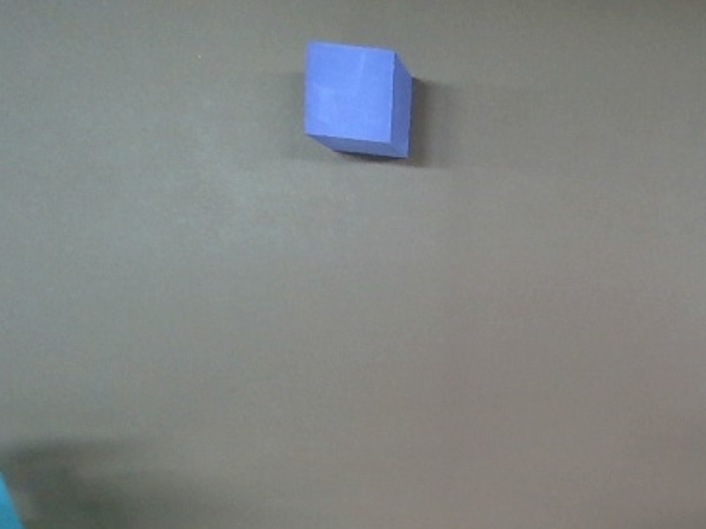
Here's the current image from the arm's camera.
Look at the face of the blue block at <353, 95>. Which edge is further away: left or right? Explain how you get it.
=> Normal (right, down, forward): (-0.20, 0.07, -0.98)
Result: Left.
